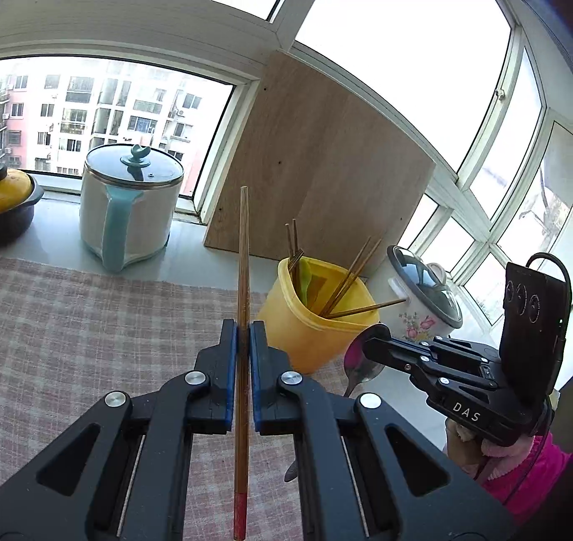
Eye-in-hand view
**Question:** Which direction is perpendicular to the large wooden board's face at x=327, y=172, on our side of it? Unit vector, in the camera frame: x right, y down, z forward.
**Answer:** x=0.38, y=0.57, z=-0.73

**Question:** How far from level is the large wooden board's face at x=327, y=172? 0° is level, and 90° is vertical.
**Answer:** 81°.

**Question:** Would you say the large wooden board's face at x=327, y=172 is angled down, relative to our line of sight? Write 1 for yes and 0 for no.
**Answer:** 1

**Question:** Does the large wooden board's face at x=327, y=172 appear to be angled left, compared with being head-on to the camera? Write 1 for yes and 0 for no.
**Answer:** 0

